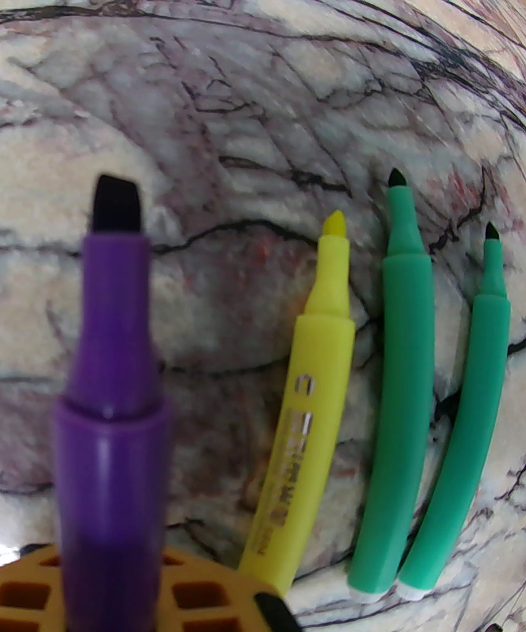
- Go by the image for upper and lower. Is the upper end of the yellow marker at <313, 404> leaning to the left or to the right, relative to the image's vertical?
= right
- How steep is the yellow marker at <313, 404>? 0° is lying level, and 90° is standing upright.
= 3°
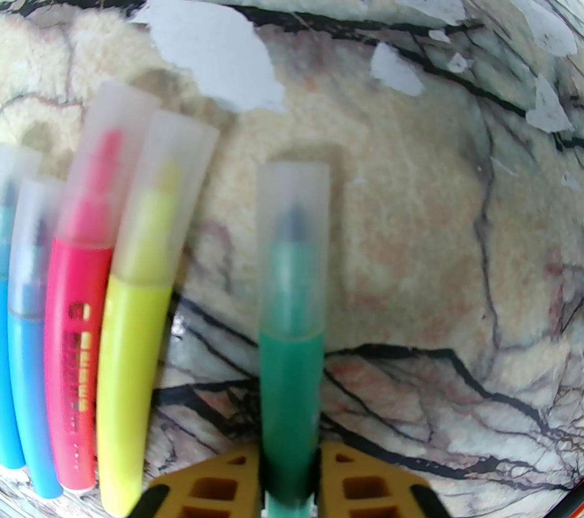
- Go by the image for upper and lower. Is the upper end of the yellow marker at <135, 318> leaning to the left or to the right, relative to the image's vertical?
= right
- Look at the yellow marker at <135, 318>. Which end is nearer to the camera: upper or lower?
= upper
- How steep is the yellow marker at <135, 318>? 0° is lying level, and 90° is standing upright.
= 3°
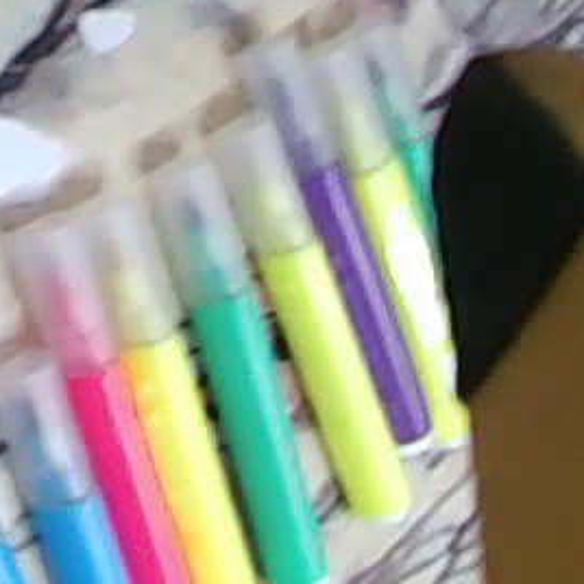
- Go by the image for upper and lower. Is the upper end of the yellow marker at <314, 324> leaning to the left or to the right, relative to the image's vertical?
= left
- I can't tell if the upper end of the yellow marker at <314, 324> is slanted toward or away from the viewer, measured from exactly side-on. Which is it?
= toward
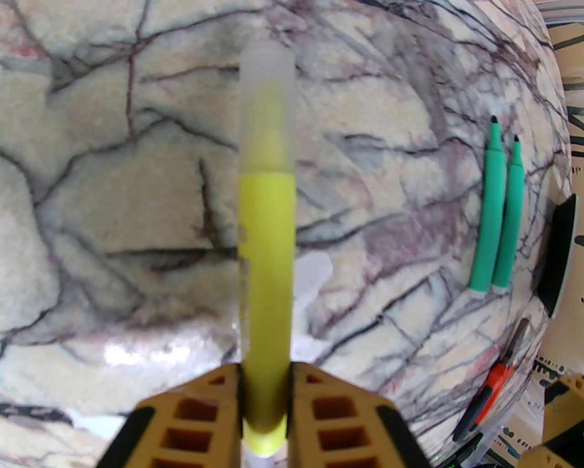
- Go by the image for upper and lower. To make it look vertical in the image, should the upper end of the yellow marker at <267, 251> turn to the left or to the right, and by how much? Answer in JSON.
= {"turn": "none", "degrees": 0}
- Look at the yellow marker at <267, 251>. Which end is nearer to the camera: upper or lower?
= upper
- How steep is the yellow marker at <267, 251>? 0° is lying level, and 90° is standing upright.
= 6°
